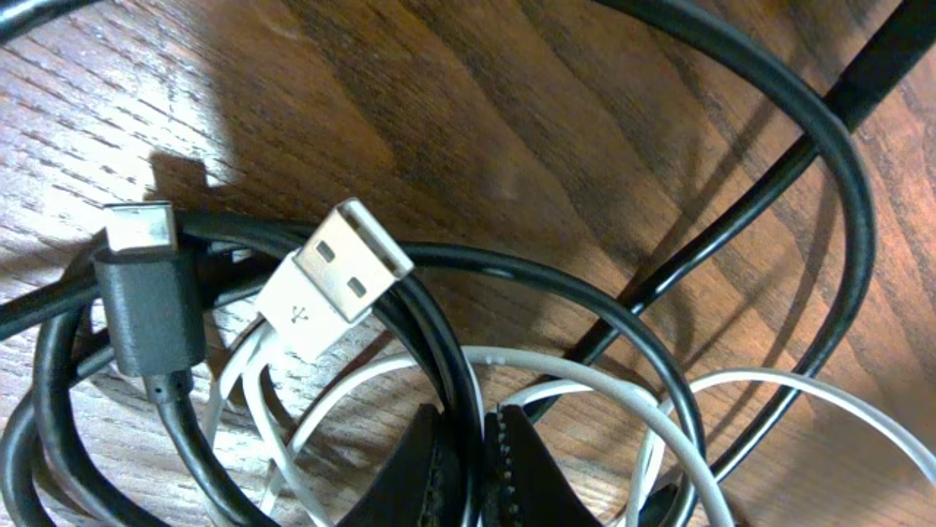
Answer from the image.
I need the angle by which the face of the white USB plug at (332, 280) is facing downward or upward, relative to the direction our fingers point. Up by 9 degrees.
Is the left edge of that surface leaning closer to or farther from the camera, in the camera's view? Farther.
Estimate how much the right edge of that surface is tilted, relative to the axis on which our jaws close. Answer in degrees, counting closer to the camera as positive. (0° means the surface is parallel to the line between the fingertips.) 14
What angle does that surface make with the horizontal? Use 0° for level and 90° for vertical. 30 degrees.
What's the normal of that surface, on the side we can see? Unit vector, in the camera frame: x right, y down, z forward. (-0.24, 0.28, -0.93)
